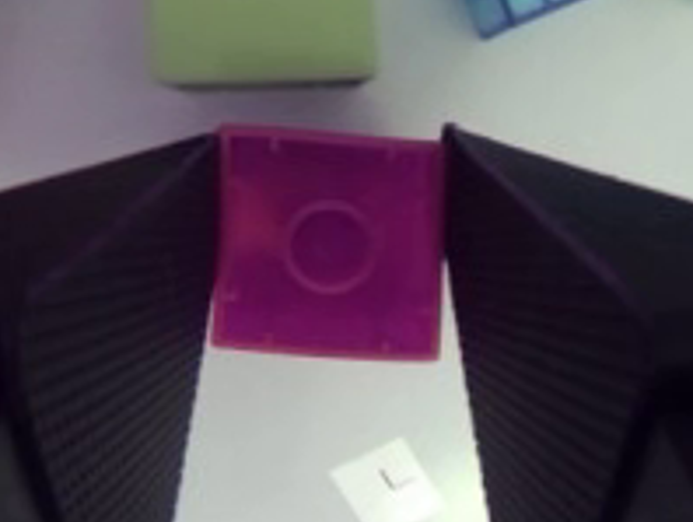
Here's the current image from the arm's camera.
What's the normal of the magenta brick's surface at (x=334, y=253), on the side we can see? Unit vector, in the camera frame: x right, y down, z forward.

[-0.03, 0.28, -0.96]

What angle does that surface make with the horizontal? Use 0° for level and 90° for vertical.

9°

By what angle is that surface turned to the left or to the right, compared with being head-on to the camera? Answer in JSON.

{"direction": "left", "degrees": 3}

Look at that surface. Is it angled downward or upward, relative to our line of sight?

down

